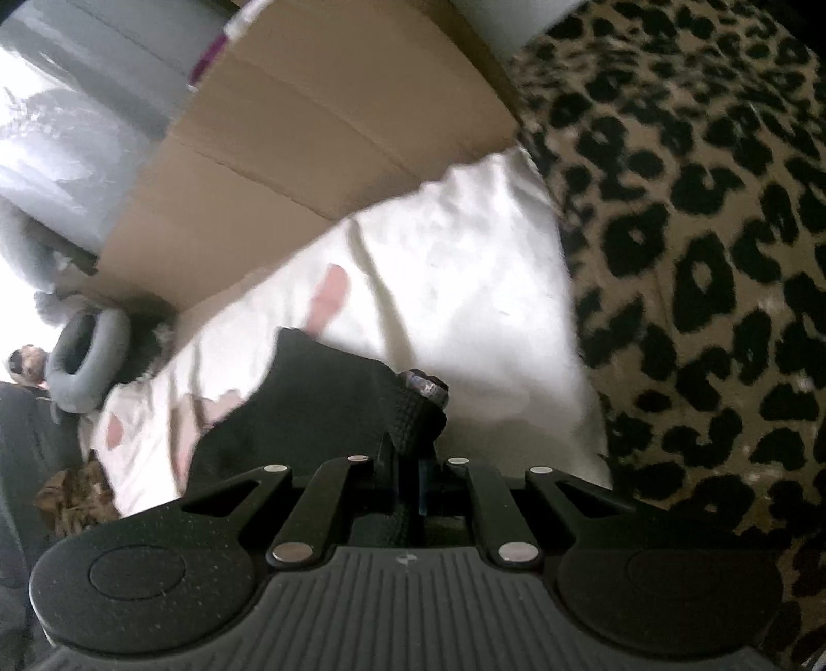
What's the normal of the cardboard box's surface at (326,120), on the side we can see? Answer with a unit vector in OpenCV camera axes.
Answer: x=-0.08, y=0.96, z=-0.29
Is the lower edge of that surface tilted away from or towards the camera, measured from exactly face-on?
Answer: Away from the camera.
